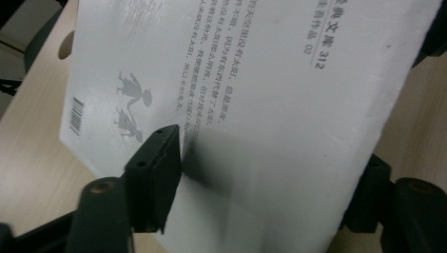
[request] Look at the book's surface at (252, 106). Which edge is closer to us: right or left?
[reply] right
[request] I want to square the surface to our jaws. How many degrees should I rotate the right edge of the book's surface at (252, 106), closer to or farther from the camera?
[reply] turn it farther from the camera by 33°
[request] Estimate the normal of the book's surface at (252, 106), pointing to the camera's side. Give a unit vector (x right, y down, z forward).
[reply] (-0.54, -0.04, -0.84)
